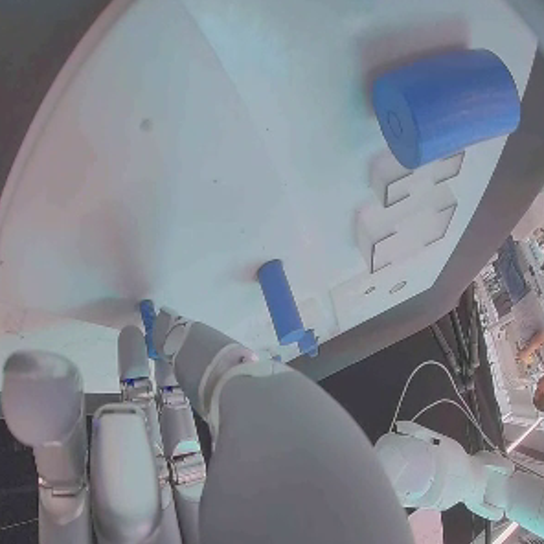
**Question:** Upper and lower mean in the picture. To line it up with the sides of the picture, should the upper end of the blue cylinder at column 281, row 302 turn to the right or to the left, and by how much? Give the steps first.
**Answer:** Ends: upper column 268, row 262; lower column 293, row 343
Result: turn it 17° to the right

